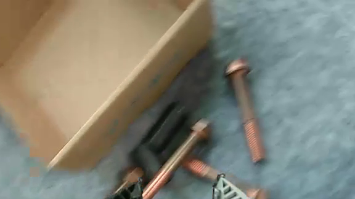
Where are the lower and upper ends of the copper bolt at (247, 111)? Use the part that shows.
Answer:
(259, 161) and (234, 60)
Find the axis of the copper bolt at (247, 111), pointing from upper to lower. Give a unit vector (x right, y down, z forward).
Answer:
[0.21, 0.94, -0.27]
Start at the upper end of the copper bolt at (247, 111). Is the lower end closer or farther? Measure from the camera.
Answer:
closer
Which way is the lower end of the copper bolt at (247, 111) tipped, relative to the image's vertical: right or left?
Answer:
right
